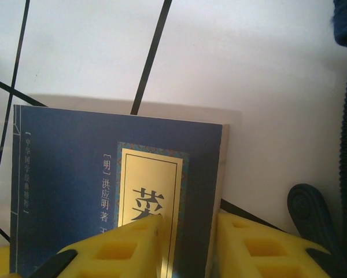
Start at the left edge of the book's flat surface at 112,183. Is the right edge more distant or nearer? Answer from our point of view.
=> Nearer.
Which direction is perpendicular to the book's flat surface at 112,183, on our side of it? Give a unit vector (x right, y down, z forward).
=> x=-0.47, y=0.05, z=-0.88
